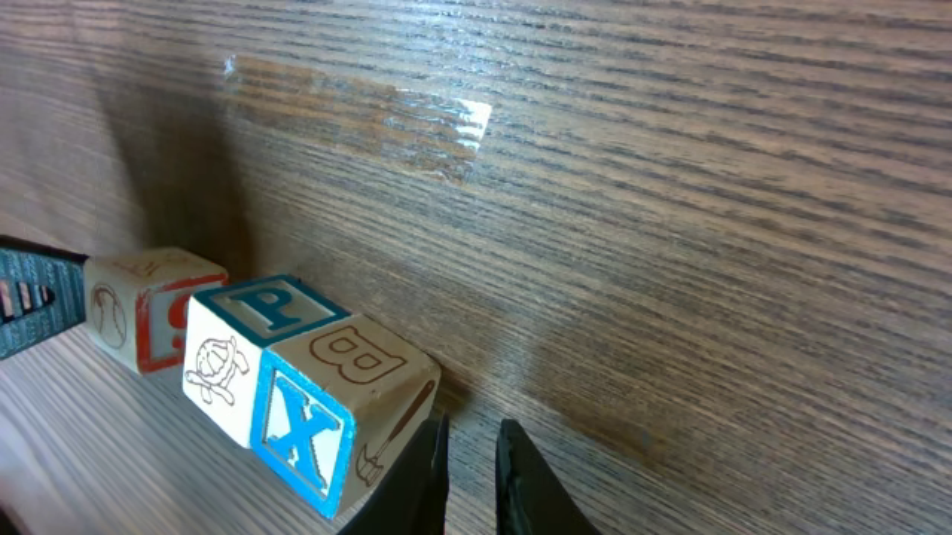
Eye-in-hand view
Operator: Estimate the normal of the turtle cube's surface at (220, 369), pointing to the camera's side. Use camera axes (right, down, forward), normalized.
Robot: [-0.50, 0.16, -0.85]
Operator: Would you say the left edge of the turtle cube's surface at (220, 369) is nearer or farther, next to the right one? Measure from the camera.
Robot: farther
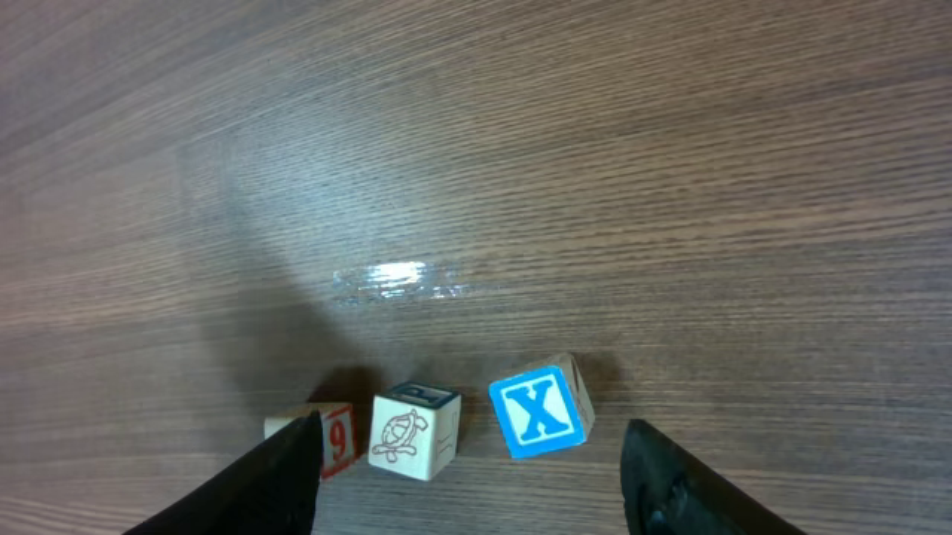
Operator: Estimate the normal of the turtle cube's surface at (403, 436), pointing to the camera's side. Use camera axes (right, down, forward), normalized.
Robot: [-0.34, -0.02, -0.94]
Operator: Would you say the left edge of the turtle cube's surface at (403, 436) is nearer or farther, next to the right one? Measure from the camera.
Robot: farther
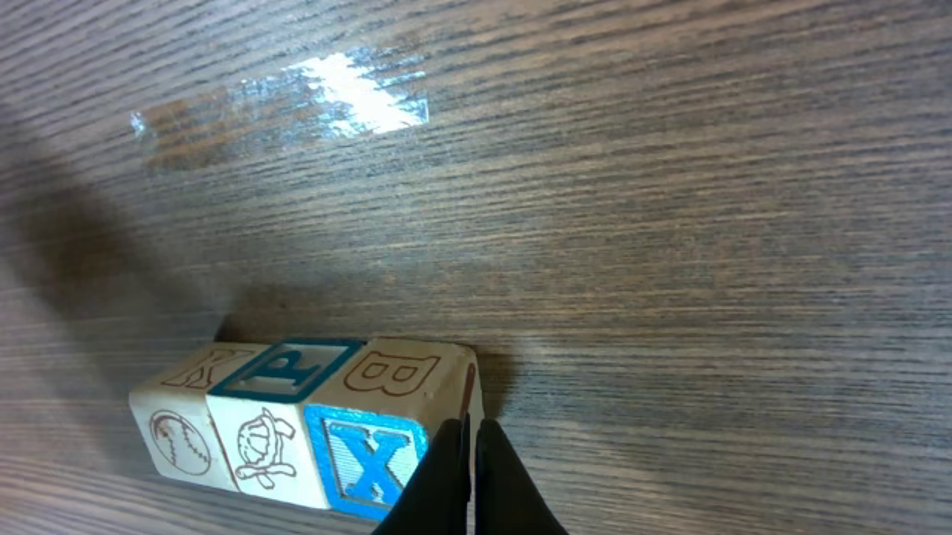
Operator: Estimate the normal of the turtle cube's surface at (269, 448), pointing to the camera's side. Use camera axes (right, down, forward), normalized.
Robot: [-0.30, 0.34, -0.89]
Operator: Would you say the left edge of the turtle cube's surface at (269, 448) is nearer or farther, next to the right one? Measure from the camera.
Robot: farther
